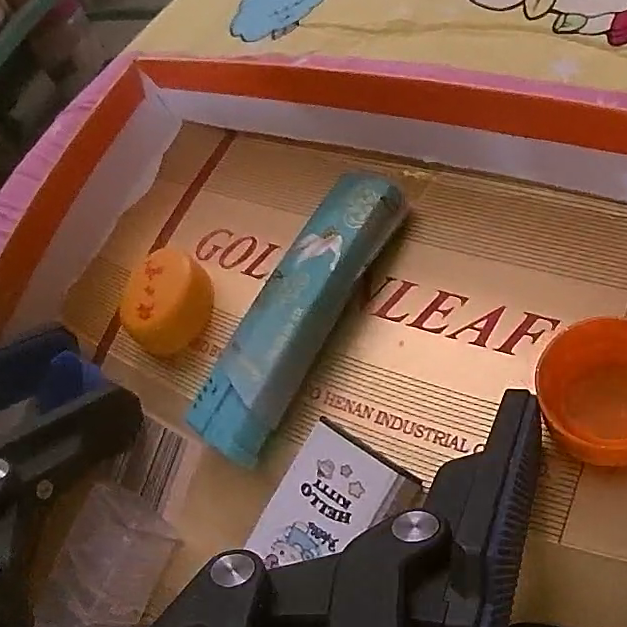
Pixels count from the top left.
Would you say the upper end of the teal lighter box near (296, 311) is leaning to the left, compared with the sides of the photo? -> no
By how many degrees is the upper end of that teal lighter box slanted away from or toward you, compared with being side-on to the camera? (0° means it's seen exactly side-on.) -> 14 degrees away
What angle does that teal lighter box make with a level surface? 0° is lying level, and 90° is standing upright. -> 1 degree
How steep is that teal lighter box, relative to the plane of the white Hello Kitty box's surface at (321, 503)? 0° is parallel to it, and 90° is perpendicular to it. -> 6 degrees
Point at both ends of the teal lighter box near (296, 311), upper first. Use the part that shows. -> (386, 175) and (217, 452)
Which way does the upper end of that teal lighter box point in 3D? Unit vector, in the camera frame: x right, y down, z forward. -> (0.52, -0.82, 0.24)
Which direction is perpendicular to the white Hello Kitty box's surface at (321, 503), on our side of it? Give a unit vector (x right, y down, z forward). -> (-0.46, -0.39, -0.80)
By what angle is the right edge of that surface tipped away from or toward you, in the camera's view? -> 29 degrees toward
